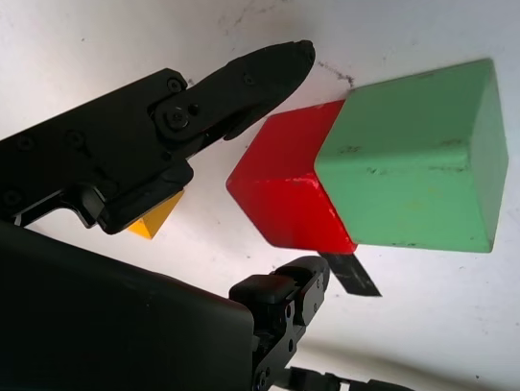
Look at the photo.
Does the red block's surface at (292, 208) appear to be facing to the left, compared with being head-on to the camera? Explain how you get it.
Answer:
Normal (right, down, forward): (-0.43, 0.72, -0.55)
Result: Yes.
